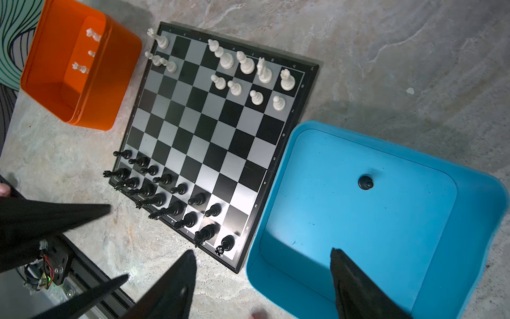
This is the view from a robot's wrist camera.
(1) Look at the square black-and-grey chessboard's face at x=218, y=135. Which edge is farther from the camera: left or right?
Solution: left
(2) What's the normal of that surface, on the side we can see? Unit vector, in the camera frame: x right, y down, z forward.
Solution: x=-0.33, y=-0.03, z=-0.94
